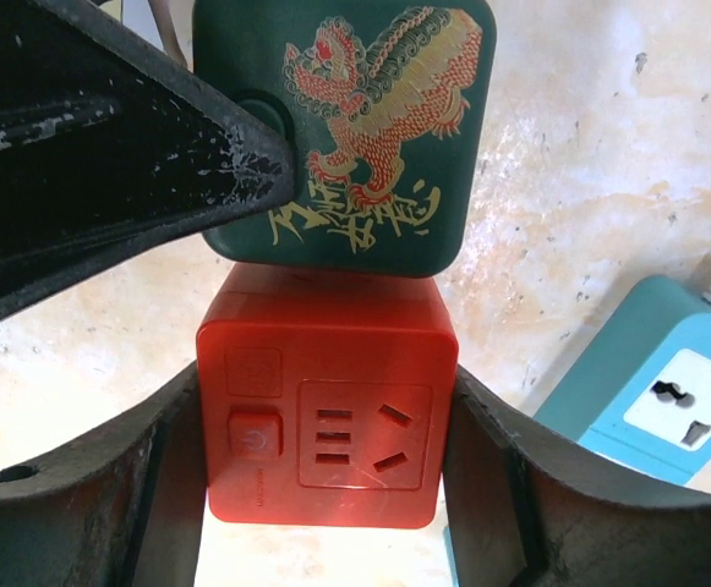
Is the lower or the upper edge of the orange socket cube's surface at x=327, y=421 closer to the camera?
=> Upper
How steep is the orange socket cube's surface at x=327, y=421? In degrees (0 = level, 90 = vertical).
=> 5°
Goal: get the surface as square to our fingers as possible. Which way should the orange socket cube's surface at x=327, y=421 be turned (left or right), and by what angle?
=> 0°
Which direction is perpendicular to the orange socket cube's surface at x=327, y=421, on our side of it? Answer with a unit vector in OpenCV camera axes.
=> (0.02, 0.34, -0.94)
